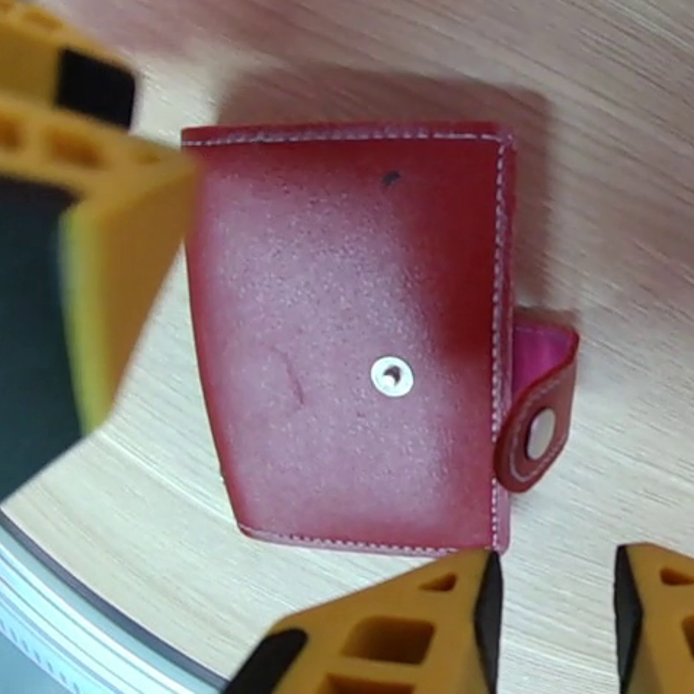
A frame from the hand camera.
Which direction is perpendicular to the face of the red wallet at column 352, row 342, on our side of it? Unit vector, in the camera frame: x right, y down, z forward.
(-0.28, 0.39, -0.88)
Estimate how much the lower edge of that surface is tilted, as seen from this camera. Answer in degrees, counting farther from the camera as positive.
24
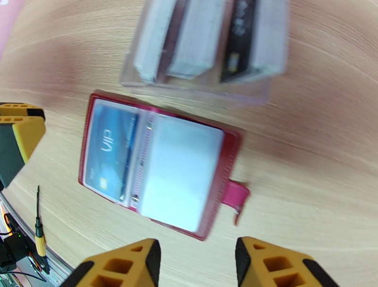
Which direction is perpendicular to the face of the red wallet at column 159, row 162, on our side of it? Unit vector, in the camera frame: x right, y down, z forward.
(-0.21, 0.09, -0.97)
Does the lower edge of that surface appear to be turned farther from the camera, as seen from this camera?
yes
